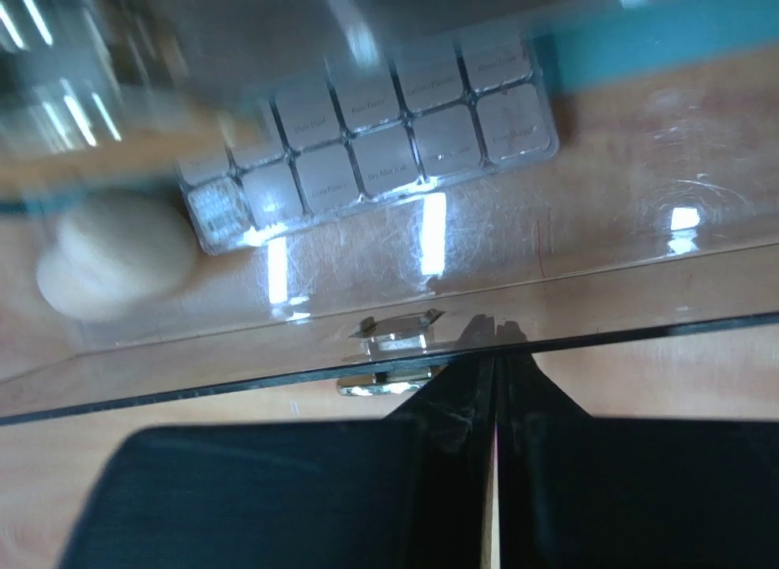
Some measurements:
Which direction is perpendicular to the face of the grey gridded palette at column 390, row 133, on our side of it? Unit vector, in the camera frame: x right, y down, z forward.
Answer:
x=-0.28, y=0.27, z=-0.92
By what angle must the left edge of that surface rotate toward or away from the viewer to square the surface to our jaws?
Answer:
turn it toward the viewer by 4°
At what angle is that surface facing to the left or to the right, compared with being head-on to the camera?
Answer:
left by 16°
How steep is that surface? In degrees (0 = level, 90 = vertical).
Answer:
6°
